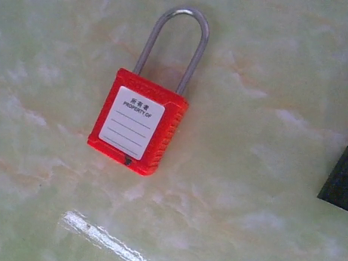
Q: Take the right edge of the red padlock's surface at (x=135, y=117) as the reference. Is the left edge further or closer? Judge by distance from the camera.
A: further
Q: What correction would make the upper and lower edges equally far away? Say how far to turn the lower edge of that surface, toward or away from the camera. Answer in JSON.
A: {"turn": "away", "degrees": 6}
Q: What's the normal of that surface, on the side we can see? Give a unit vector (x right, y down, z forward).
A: x=-0.21, y=-0.06, z=-0.98
